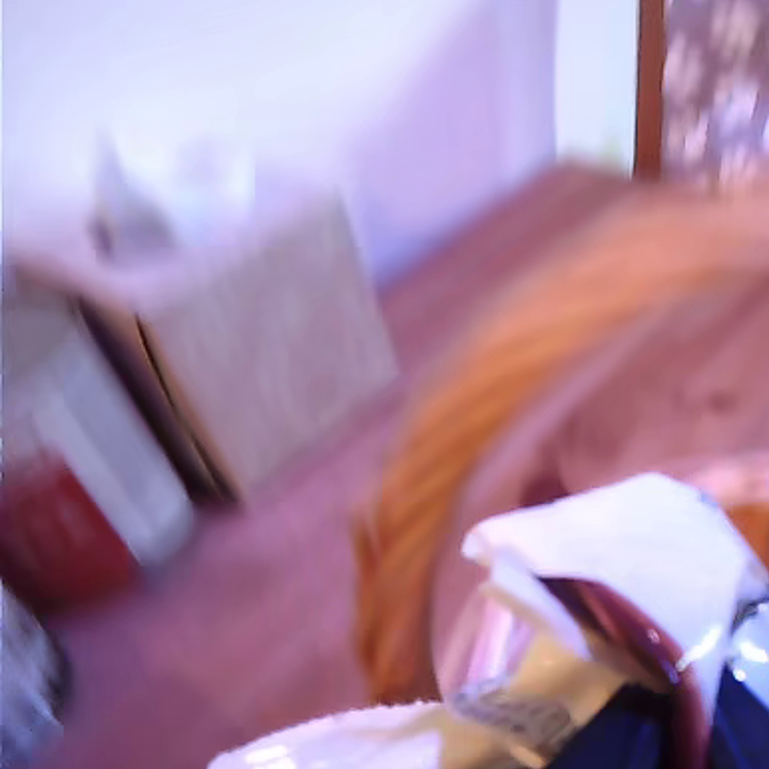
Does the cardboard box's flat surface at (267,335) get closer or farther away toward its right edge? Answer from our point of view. Farther away.
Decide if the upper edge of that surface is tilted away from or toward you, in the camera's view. Toward.
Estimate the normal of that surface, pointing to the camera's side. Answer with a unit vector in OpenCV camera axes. x=0.68, y=0.30, z=-0.67
